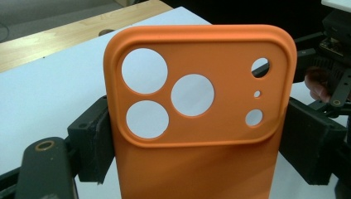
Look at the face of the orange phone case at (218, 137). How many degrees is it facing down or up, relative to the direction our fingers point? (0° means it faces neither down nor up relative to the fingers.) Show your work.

Normal (right, down, forward): x=0.05, y=0.30, z=-0.95
Fingers: x=0.00, y=-0.30, z=0.95
Result: 0 deg

